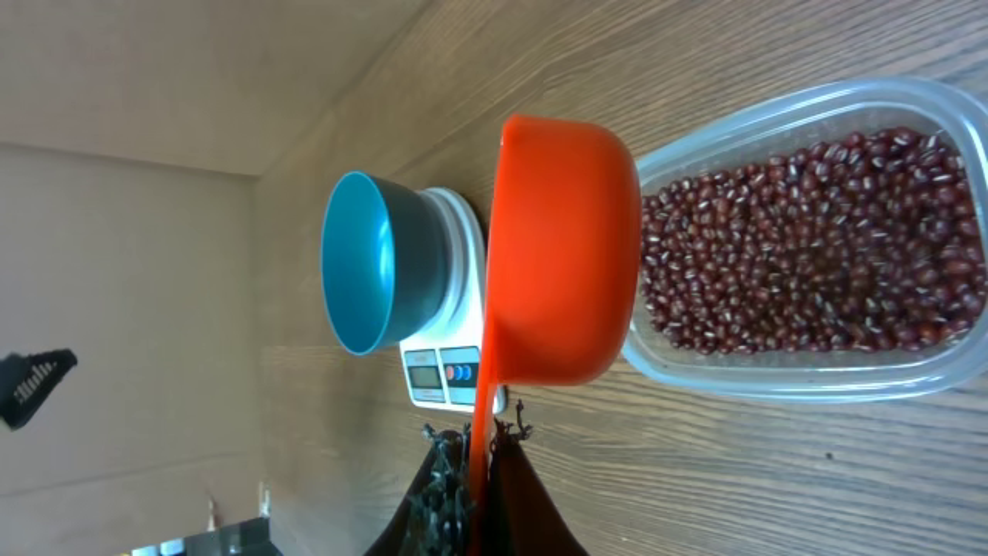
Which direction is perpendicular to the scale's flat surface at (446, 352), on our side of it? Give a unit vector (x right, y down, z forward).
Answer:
(-0.76, 0.11, -0.64)
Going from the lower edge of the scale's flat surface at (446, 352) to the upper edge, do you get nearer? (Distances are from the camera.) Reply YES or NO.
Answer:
YES
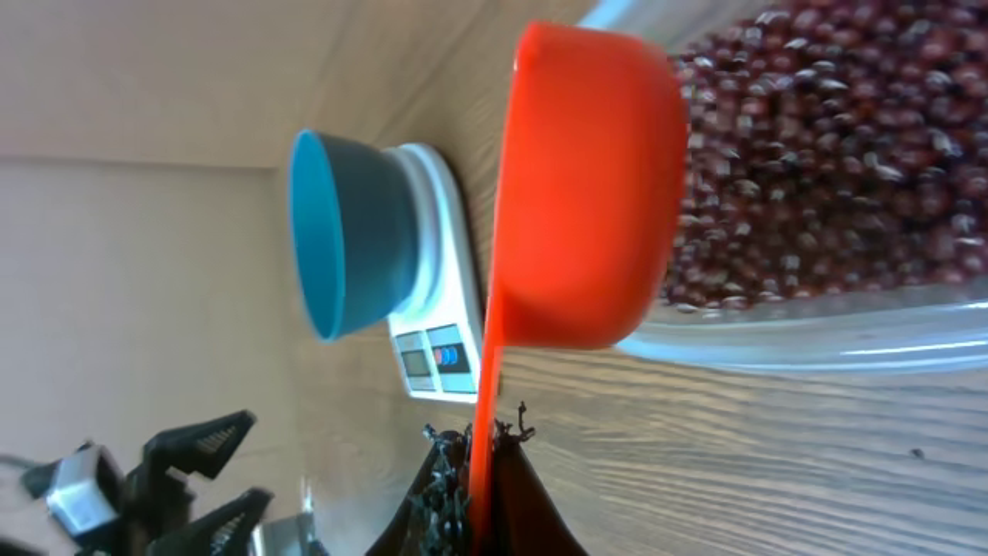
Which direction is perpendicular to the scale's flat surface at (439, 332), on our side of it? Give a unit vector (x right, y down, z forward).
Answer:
(-0.81, 0.20, -0.55)
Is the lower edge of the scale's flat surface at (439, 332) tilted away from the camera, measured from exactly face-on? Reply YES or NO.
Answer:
YES
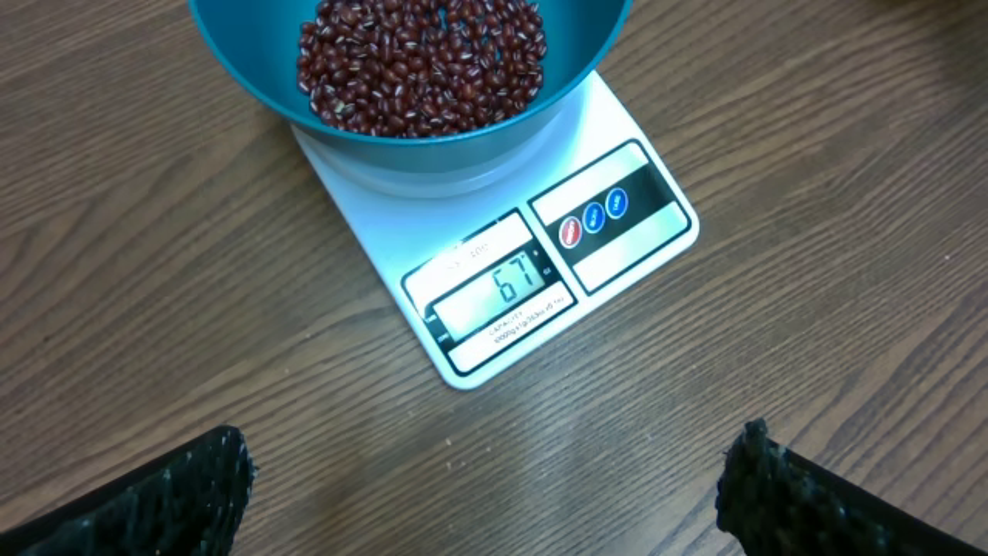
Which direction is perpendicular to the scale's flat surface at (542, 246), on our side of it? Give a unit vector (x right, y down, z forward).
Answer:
(0.07, -0.14, -0.99)
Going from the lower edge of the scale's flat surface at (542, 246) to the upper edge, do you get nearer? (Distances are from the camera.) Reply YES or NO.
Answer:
NO
